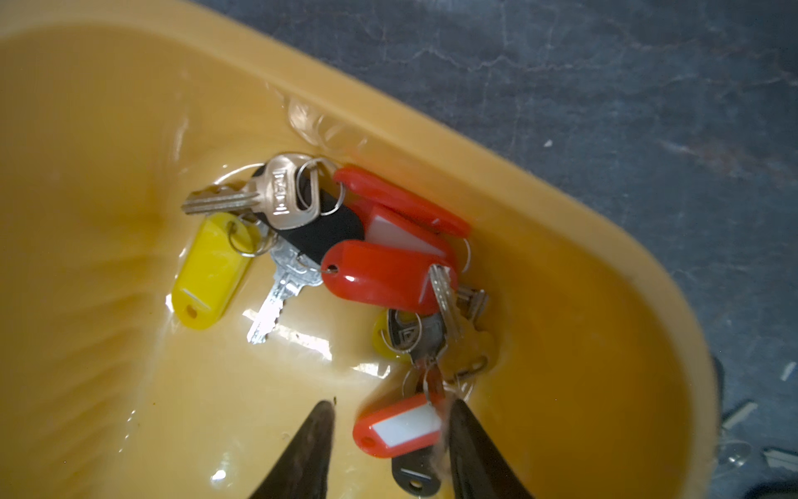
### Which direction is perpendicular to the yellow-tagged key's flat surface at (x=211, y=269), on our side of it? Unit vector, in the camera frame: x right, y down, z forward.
(0.07, 0.27, -0.96)

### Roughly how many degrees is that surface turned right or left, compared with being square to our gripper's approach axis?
right by 3°

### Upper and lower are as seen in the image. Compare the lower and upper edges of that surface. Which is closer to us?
upper

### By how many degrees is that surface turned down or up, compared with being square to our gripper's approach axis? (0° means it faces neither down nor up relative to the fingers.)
up by 11°

